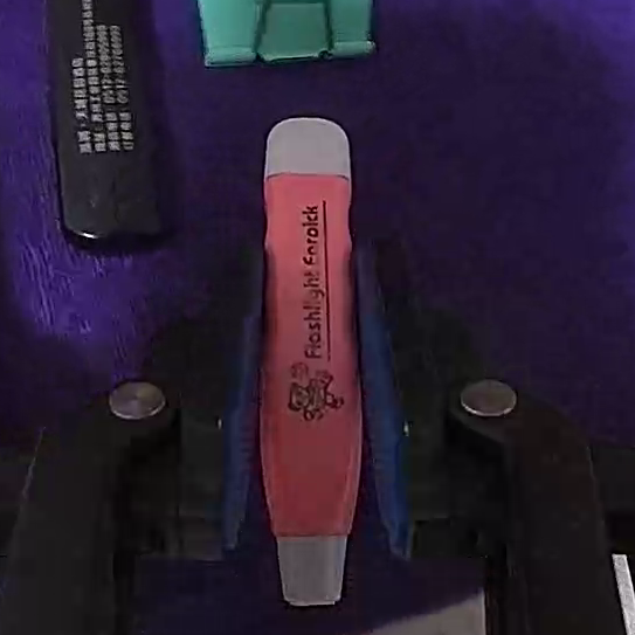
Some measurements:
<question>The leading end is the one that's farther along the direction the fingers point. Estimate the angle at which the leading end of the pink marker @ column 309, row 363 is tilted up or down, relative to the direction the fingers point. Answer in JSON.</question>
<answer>{"direction": "up", "degrees": 46}</answer>
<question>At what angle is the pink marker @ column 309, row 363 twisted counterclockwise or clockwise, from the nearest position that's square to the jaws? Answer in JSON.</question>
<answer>{"direction": "counterclockwise", "degrees": 1}</answer>
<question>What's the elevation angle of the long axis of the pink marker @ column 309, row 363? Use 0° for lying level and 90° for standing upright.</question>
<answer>1 degree</answer>
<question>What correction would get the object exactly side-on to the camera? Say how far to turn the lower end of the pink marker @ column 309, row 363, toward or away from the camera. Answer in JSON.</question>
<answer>{"turn": "away", "degrees": 7}</answer>
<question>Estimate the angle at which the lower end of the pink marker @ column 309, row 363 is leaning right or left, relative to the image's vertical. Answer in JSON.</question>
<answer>{"direction": "right", "degrees": 1}</answer>
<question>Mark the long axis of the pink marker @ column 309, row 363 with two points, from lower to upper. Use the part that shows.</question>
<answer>column 311, row 605 and column 307, row 118</answer>
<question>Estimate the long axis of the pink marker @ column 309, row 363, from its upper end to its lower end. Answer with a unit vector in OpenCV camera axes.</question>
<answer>[0.01, 0.98, -0.17]</answer>
